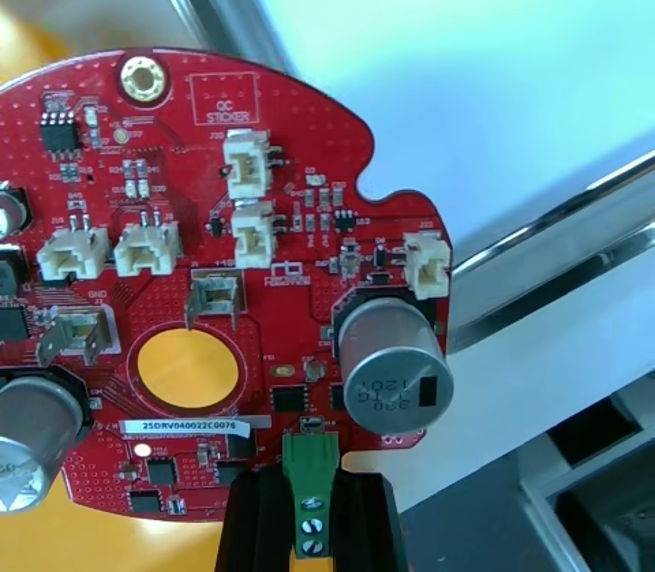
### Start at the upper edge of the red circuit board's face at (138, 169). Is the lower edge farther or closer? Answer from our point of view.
farther

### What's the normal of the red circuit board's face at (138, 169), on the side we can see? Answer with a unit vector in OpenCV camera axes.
x=0.06, y=0.47, z=-0.88

